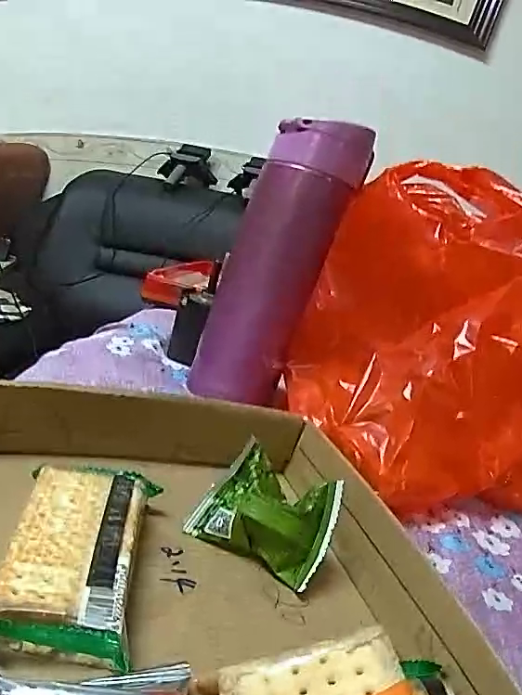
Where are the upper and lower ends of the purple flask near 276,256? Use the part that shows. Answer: 332,115 and 225,403
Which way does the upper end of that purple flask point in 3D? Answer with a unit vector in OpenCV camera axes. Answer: (0.31, -0.94, -0.14)
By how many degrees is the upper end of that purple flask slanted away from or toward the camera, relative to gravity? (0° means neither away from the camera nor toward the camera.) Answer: 9 deg away
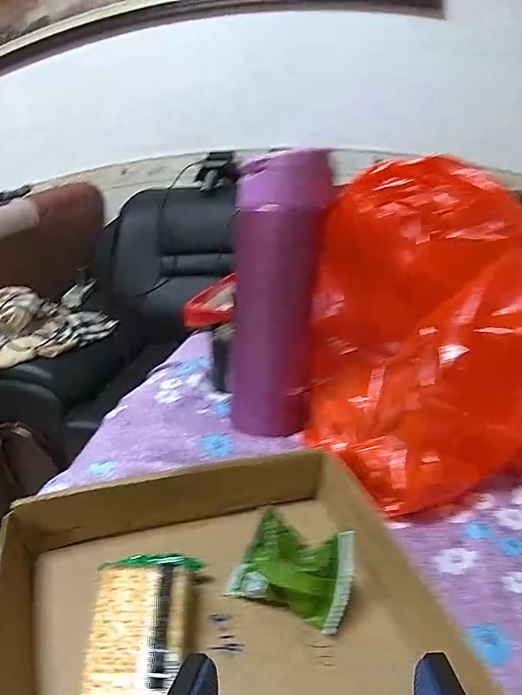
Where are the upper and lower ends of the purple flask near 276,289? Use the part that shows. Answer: 290,146 and 265,435
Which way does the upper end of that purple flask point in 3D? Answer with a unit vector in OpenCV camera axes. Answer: (0.06, -0.97, -0.25)
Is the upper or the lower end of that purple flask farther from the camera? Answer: Lower
